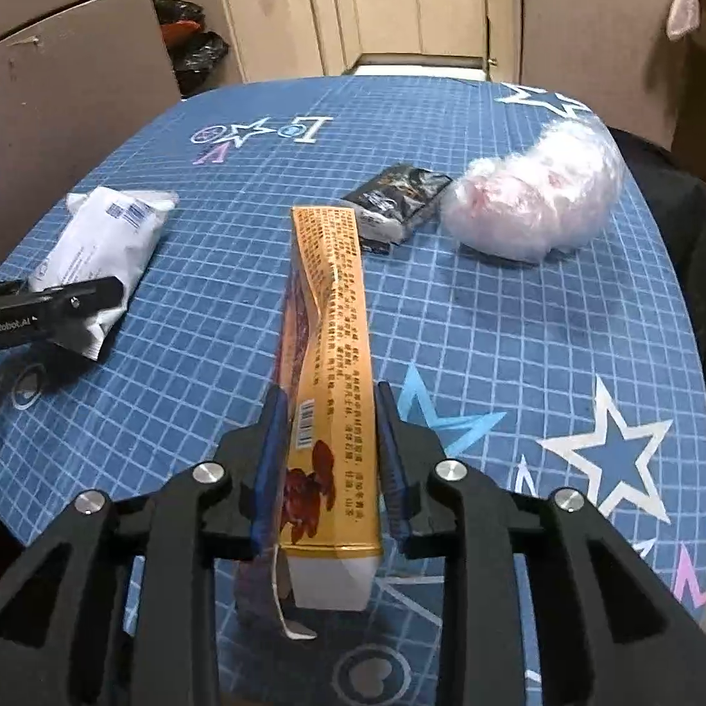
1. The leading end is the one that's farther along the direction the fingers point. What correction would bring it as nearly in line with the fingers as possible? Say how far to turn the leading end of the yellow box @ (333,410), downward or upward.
turn it 33° downward
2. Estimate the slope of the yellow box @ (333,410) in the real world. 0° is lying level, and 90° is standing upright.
1°
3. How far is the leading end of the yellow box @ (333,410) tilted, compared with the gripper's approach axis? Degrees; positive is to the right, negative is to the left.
2
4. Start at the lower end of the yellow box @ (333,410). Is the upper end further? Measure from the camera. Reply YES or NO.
YES
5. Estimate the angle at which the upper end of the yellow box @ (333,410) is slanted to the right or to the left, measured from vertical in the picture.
1° to the right
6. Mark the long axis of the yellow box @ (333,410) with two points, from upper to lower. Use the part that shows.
(337,206) and (328,610)
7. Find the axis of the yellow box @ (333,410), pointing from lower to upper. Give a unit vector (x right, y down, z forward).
x=-0.01, y=-0.81, z=0.58
